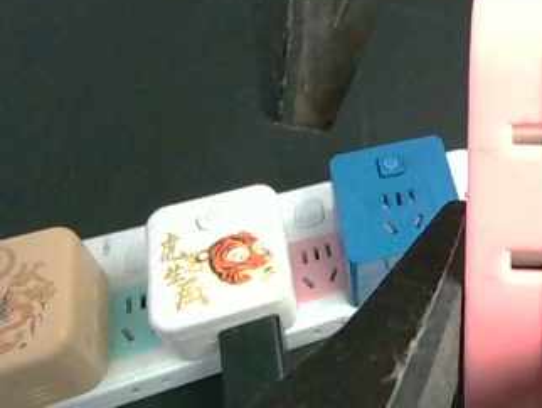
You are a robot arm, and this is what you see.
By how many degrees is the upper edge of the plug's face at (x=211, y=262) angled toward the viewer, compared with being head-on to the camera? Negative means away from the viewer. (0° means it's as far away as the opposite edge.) -21
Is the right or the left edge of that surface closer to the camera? right
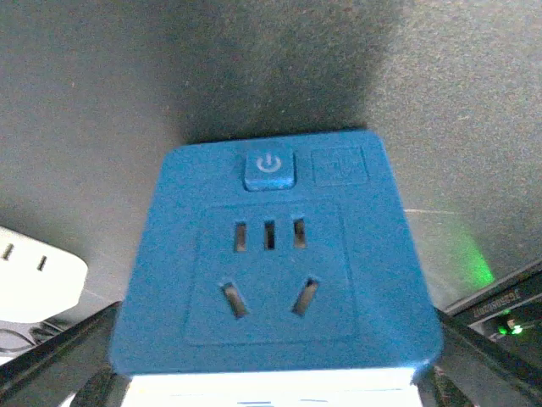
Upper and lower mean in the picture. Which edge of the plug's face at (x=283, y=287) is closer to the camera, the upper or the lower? lower
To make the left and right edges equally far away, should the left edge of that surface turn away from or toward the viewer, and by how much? turn it toward the viewer by 3°
